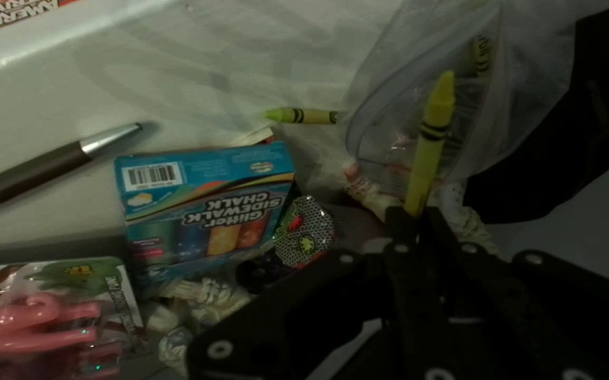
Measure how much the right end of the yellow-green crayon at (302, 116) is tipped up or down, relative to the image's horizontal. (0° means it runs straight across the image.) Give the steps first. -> Ends: right (338, 117); left (265, 114)
Result: 2 degrees down
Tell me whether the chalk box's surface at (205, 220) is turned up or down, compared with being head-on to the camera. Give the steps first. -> Normal (right, down, forward): (0.38, 0.76, -0.52)
Result: Down
